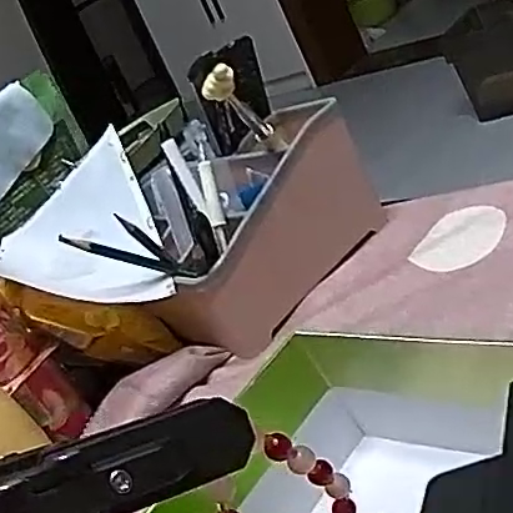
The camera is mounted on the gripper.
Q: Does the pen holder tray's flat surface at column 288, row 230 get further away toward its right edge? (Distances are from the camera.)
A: Yes.
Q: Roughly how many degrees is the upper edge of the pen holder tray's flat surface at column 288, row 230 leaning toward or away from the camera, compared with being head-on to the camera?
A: Toward the camera by 3 deg.
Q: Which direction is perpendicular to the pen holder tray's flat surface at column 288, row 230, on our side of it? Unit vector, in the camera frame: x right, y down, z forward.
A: (0.59, 0.07, -0.81)
